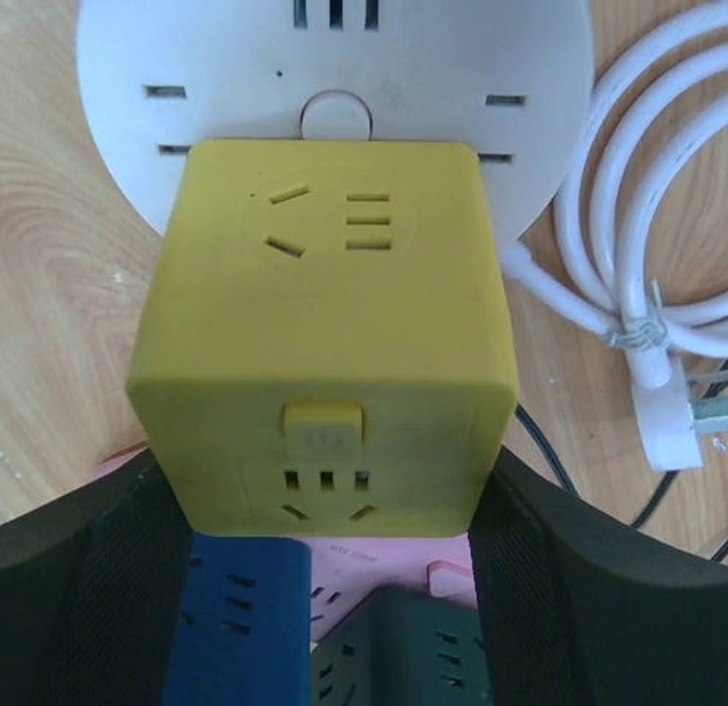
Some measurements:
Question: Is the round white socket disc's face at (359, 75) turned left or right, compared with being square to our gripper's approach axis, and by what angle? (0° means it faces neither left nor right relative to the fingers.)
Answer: left by 2°

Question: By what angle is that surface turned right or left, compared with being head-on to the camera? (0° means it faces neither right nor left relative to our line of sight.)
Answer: left by 2°

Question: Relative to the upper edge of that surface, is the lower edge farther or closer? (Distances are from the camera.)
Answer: farther

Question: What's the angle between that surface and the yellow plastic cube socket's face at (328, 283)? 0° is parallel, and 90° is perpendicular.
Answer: 80°

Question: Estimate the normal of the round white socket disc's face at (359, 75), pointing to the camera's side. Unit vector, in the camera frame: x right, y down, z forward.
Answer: [-0.03, 0.70, -0.72]

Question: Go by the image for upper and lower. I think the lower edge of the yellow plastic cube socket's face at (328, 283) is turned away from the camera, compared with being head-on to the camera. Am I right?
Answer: nope

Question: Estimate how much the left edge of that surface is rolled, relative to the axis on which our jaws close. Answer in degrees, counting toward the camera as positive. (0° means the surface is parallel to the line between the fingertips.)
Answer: 1

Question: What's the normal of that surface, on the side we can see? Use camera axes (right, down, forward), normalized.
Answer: [0.02, -0.59, -0.81]

